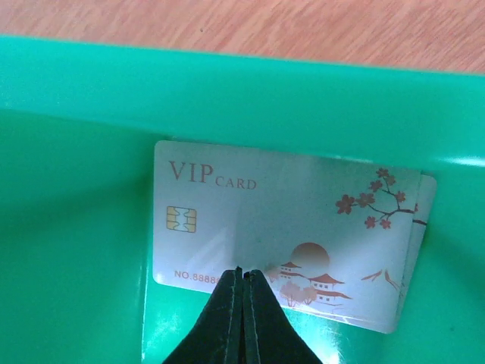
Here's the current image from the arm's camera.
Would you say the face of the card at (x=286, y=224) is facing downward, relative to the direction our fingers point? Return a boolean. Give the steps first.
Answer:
Normal (right, down, forward): [-0.16, 0.18, -0.97]
Fingers: [0.00, -0.44, 0.90]
Result: False
